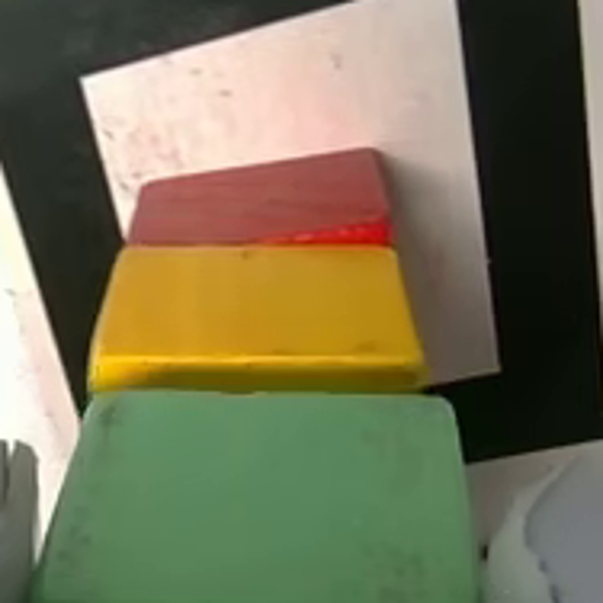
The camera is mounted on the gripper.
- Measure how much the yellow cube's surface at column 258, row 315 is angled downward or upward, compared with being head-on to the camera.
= up by 65 degrees
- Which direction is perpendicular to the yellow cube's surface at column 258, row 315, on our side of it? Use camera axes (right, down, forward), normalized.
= (0.01, -0.91, -0.41)
